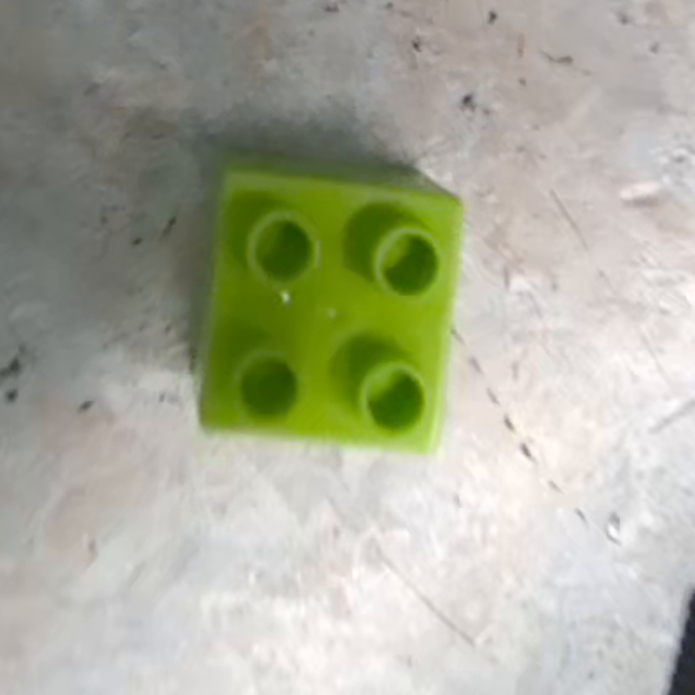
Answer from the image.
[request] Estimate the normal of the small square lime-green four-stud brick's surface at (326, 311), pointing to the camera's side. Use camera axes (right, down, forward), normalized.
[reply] [0.14, 0.25, -0.96]
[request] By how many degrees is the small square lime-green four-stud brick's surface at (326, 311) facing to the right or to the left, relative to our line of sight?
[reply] 7 deg right
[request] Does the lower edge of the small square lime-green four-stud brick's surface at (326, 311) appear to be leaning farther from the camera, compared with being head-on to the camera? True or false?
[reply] true
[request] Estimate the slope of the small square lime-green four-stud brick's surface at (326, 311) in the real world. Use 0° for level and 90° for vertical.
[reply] 3 deg
